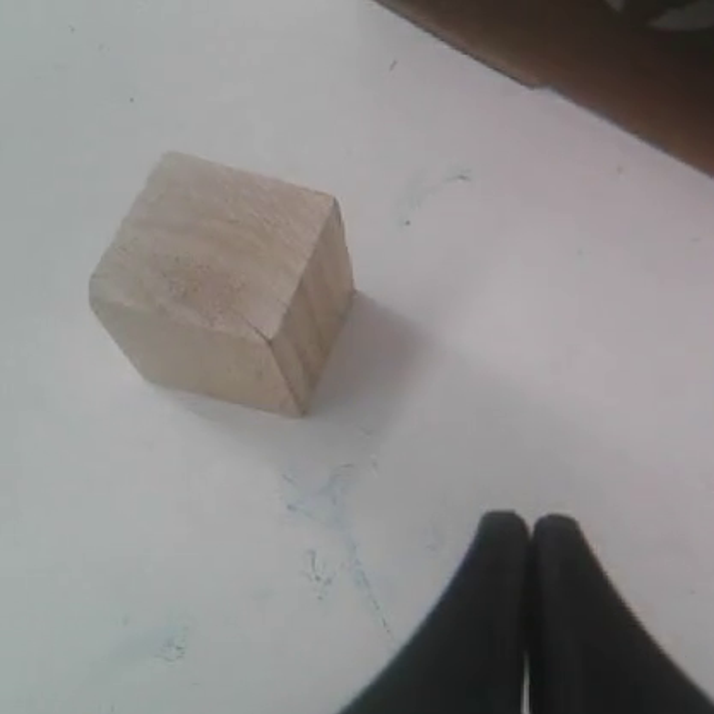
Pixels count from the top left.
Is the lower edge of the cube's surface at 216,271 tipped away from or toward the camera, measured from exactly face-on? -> toward
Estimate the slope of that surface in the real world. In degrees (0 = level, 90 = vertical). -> 0°
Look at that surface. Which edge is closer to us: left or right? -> right
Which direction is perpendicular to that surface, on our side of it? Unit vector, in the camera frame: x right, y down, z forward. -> x=-0.10, y=-0.50, z=-0.86
